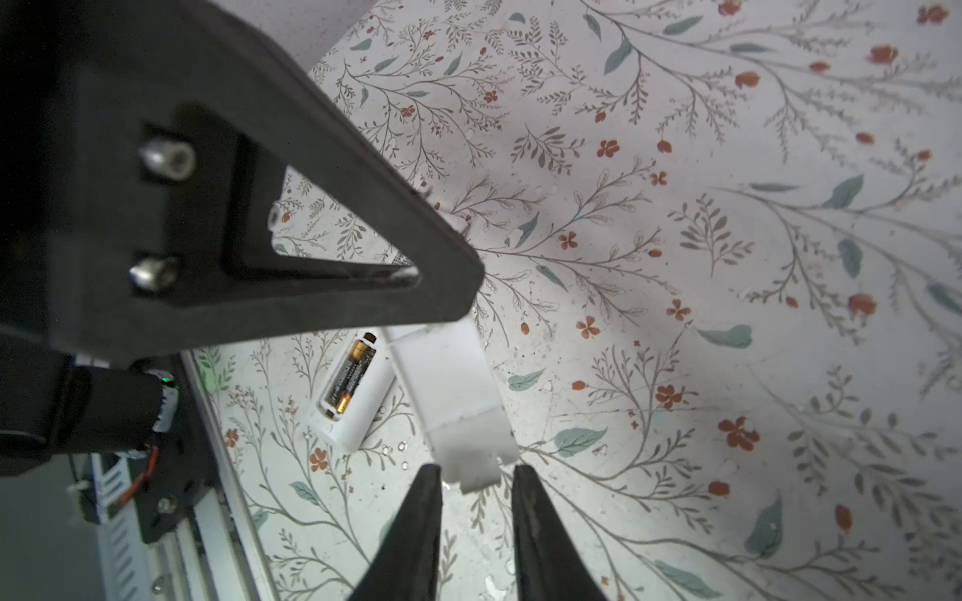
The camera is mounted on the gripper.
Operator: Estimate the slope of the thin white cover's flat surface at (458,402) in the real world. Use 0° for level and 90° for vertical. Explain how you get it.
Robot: Normal (right, down, forward): x=0.02, y=0.18, z=-0.98
Up: x=-0.30, y=-0.33, z=-0.90
Result: 35°
